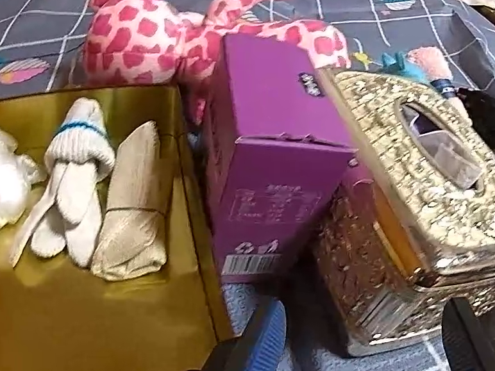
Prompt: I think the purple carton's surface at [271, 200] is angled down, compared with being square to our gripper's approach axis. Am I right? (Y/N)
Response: Y

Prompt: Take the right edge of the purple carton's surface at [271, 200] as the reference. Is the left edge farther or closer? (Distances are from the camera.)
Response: closer

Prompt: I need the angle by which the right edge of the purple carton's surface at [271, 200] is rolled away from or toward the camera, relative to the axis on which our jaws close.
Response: 20° away

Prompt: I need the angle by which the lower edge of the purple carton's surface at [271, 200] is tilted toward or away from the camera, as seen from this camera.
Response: 49° away

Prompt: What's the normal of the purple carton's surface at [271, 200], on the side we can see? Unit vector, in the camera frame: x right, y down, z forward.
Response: (0.15, 0.71, -0.68)

